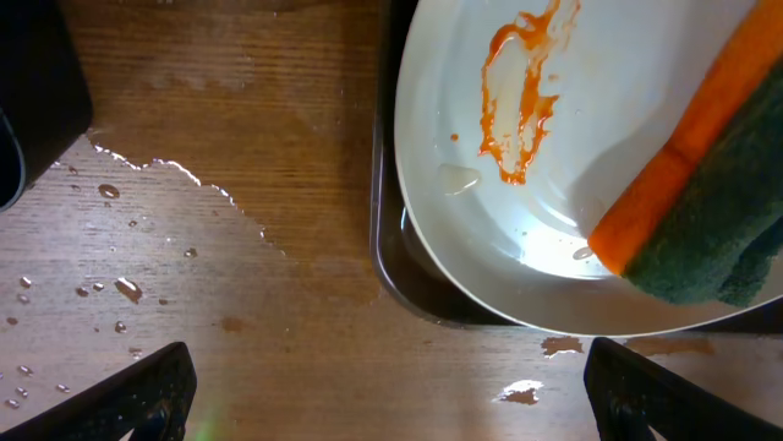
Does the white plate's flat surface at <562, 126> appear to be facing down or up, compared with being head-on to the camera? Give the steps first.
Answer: Normal (right, down, forward): (0.02, 0.51, -0.86)
Result: down
